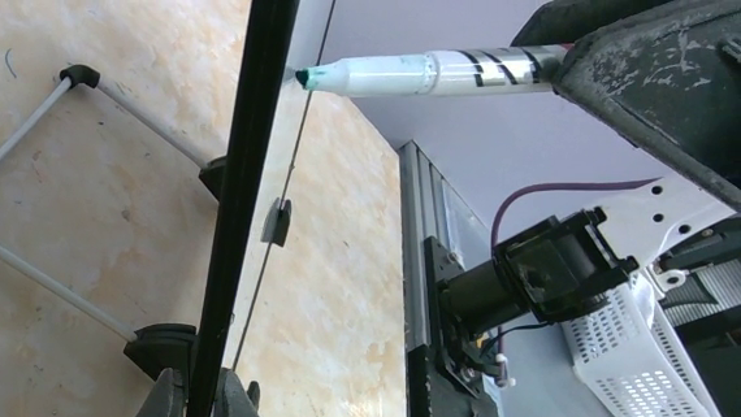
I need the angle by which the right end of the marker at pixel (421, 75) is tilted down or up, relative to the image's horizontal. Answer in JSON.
{"direction": "up", "degrees": 3}

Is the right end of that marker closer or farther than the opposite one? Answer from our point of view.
Farther

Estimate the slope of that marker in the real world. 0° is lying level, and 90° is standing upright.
37°

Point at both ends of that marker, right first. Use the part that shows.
(565, 68) and (297, 81)

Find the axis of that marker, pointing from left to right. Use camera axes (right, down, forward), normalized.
[0.91, -0.05, 0.41]

